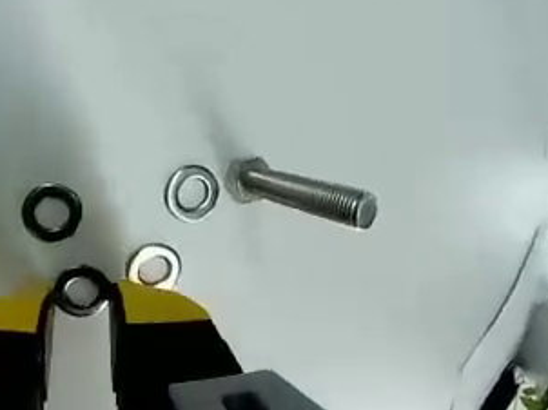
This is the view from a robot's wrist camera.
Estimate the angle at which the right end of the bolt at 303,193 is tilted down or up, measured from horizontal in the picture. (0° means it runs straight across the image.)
15 deg down.
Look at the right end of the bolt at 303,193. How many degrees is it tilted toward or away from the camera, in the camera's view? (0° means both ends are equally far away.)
53 deg toward the camera.
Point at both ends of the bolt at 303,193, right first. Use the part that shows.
376,213 and 228,173
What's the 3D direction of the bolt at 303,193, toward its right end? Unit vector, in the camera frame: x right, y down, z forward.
[0.56, 0.20, -0.80]
